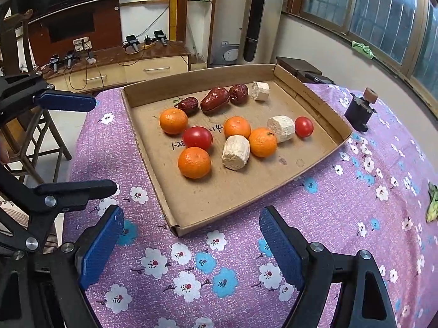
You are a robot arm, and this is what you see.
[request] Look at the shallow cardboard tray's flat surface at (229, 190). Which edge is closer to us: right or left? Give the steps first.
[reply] Normal (right, down, forward): [0.17, -0.58, -0.80]
Result: the left edge
